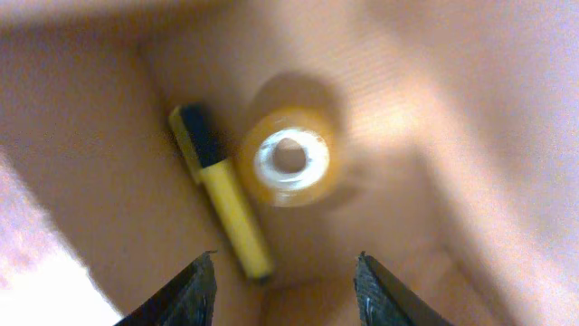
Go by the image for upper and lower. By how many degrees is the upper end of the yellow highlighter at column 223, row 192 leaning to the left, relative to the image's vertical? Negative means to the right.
27

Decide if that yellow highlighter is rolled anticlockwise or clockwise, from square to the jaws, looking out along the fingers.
Anticlockwise

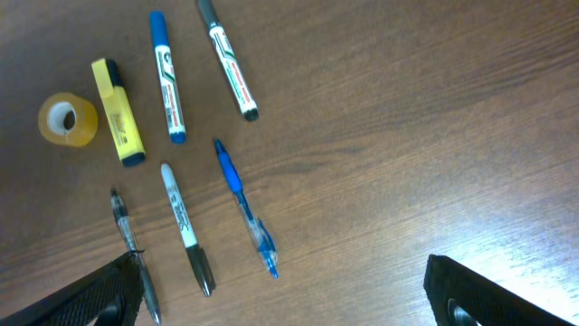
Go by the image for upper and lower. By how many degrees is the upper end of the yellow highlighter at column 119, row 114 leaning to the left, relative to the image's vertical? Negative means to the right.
18

